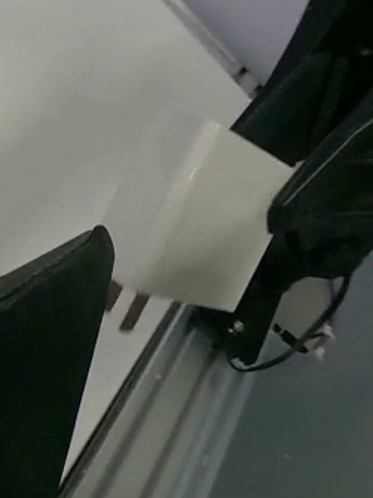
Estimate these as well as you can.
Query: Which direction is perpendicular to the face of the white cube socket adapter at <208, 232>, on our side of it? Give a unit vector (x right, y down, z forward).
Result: x=0.58, y=0.36, z=-0.73
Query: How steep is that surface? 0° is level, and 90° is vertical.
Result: 44°
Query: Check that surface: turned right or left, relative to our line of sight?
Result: right
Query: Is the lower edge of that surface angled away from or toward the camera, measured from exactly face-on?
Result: away from the camera
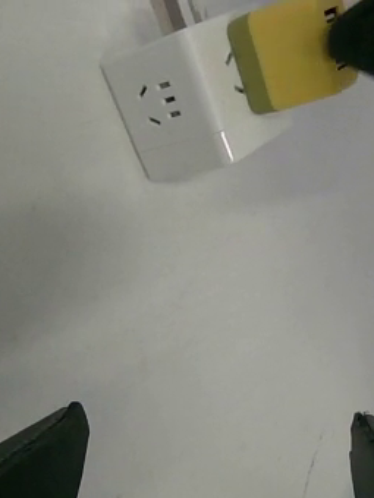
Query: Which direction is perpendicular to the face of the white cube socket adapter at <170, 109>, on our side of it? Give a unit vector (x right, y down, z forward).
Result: x=-0.63, y=0.44, z=-0.64
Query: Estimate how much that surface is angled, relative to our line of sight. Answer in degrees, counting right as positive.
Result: -42
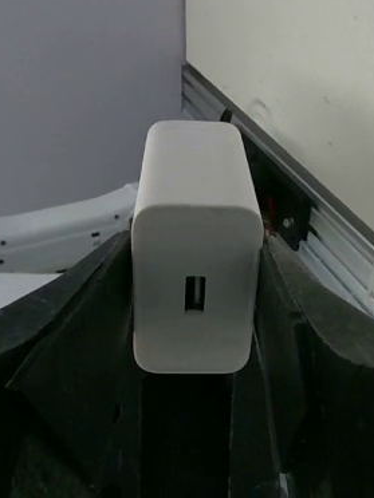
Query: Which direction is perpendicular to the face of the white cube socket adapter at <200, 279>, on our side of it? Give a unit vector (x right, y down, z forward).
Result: x=-0.02, y=0.54, z=-0.84
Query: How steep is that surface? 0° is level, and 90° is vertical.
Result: 70°
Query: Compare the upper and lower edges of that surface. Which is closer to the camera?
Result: the upper edge
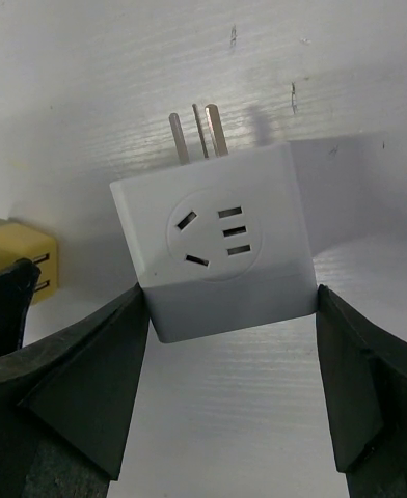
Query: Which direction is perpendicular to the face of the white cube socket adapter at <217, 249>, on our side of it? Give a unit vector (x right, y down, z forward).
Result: x=-0.10, y=0.24, z=-0.97
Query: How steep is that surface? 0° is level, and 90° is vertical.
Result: 21°
